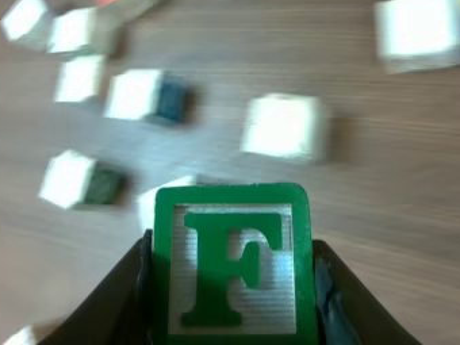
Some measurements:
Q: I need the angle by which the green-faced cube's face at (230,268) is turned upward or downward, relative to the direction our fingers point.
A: up by 43°
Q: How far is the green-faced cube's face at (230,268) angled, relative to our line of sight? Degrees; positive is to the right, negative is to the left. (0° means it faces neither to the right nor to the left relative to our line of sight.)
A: -2
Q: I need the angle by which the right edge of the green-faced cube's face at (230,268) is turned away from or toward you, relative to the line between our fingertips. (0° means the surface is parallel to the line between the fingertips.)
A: toward by 1°
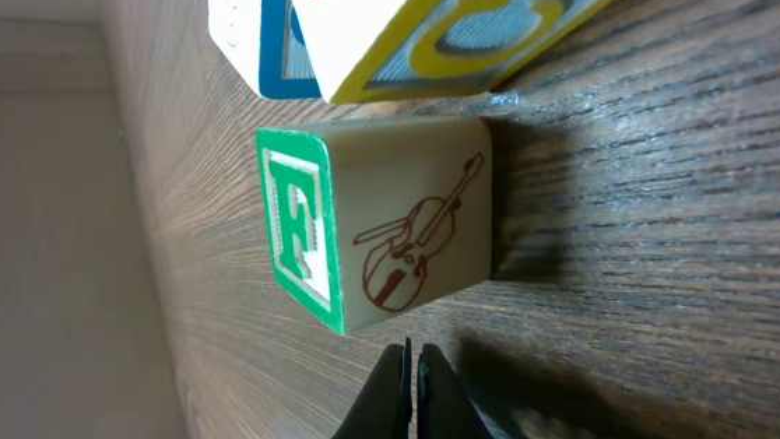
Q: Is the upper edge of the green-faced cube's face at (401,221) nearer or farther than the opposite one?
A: nearer
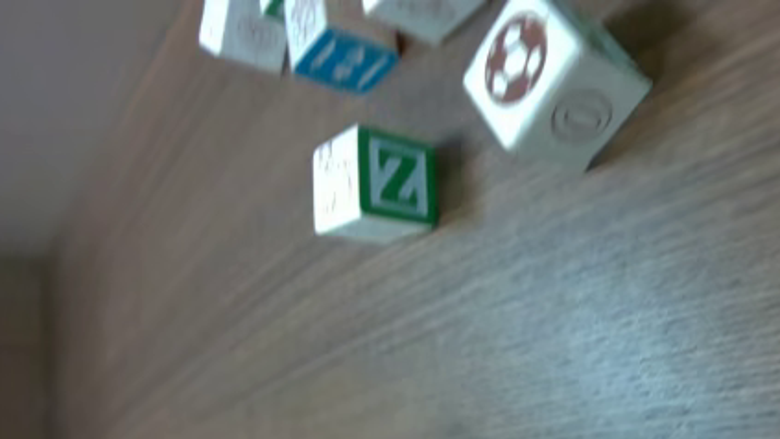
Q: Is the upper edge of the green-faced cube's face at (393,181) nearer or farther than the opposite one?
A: farther
